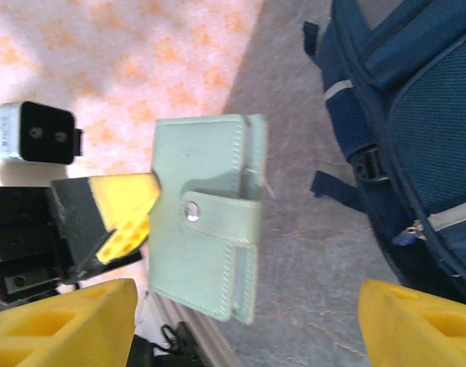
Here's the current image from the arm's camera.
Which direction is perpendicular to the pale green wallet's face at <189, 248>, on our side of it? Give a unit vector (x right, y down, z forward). x=-0.63, y=-0.03, z=-0.78
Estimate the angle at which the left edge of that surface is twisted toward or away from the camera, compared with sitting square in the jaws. 36° away
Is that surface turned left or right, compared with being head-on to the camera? left
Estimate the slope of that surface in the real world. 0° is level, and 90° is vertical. 25°
